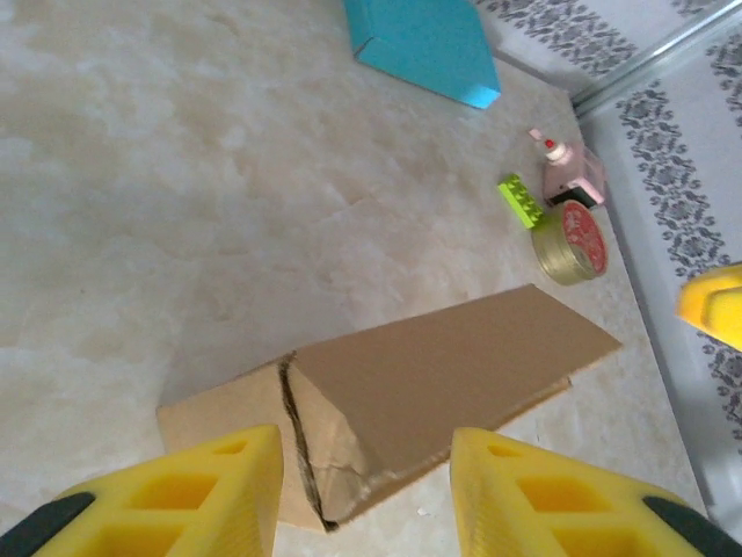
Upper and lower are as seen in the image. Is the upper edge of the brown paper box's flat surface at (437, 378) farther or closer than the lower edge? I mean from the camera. Farther
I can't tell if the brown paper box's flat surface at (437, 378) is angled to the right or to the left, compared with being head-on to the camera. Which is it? To the right
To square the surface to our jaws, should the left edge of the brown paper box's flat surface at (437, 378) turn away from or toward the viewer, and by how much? Turn it 16 deg away from the viewer
